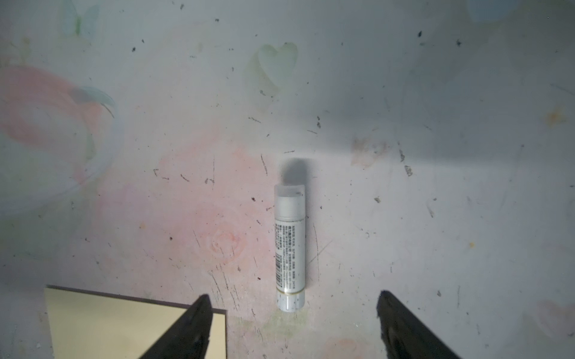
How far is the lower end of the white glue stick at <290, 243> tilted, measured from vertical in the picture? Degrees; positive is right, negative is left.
0

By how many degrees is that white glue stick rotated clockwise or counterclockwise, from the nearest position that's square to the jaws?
0 deg.

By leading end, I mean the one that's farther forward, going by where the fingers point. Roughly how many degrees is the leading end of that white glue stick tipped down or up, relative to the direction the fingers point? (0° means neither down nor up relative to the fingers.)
70 deg up.

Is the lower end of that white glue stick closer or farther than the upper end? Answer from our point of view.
Farther.

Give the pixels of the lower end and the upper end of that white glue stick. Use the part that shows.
<291, 311> and <290, 184>

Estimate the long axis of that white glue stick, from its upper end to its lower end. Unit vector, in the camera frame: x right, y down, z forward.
(0.00, 1.00, 0.08)

